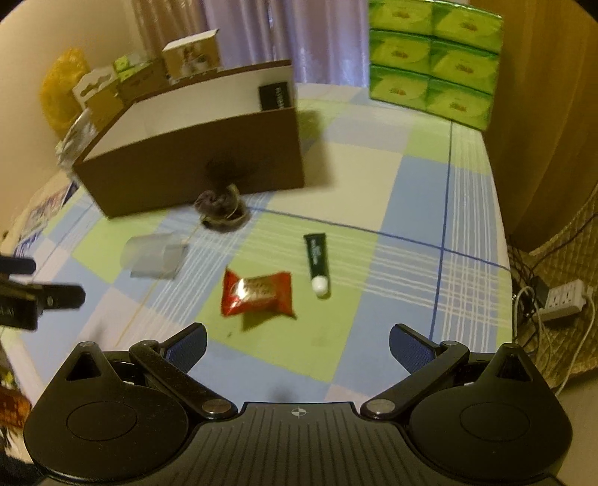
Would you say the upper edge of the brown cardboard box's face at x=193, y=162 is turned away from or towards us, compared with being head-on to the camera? towards
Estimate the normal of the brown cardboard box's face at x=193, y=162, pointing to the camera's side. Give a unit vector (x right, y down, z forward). (0.03, 0.79, -0.62)
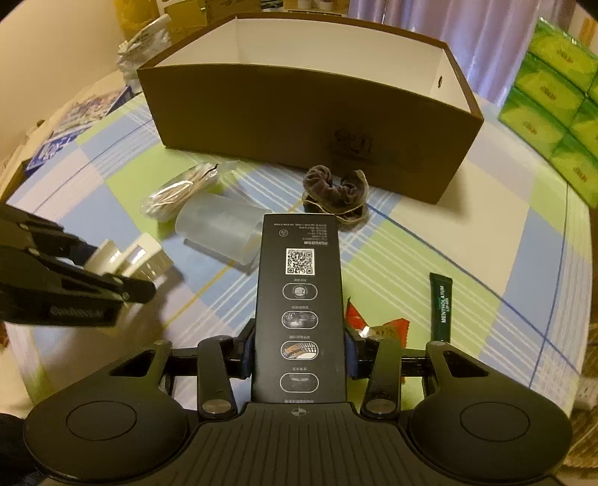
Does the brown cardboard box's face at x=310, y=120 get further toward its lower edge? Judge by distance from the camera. yes
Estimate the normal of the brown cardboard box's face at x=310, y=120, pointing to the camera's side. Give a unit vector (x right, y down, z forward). (-0.28, 0.83, -0.49)
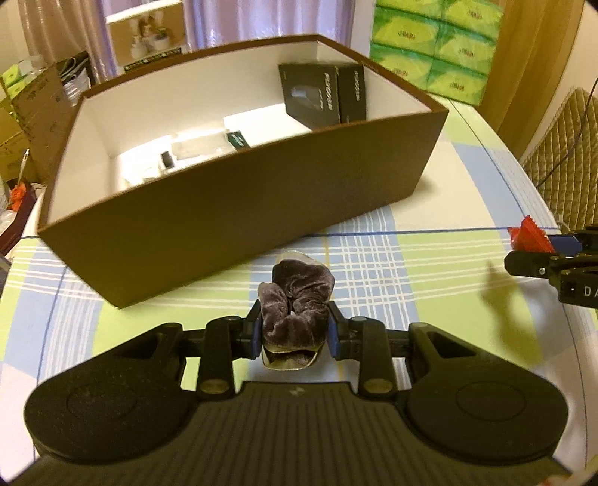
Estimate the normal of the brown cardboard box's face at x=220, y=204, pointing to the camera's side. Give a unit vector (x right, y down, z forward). (0.44, 0.76, -0.47)
